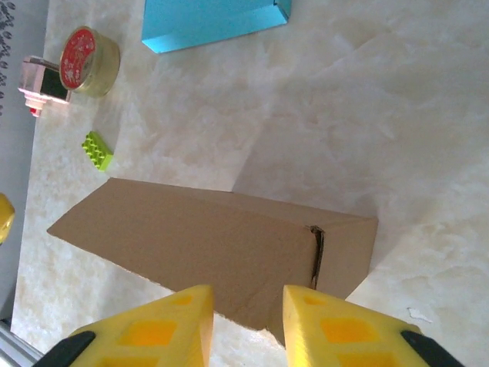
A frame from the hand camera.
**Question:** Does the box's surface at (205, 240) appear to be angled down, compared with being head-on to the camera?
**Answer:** No.

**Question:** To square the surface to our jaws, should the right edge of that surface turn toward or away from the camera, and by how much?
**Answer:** Turn it 15 deg away from the camera.

